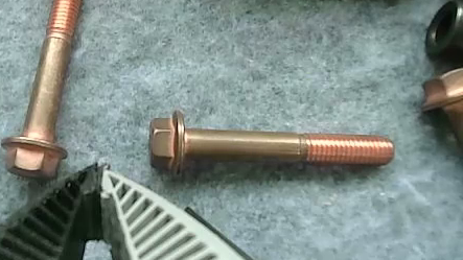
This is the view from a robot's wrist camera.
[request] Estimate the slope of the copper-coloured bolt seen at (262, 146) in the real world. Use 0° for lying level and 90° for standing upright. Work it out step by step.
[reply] Ends: left (149, 141); right (393, 152)
Axis, right to left (right, down, forward): (-0.96, -0.04, -0.27)
Up: (0.17, -0.21, -0.96)
Result: 6 degrees.
